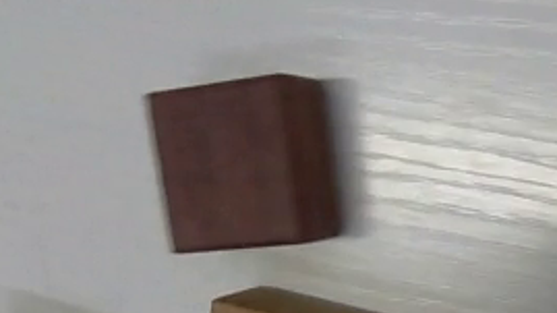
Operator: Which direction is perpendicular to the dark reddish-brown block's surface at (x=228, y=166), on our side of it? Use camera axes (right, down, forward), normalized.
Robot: [-0.52, -0.01, -0.85]
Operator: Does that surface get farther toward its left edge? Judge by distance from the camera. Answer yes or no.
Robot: Yes.
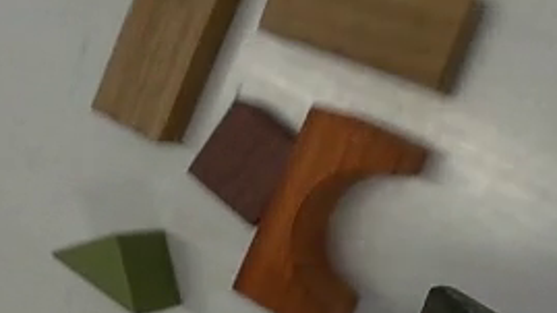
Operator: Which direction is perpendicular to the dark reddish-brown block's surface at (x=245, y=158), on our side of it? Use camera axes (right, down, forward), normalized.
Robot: [-0.38, -0.04, -0.93]
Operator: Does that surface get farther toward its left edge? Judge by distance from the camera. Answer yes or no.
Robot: Yes.
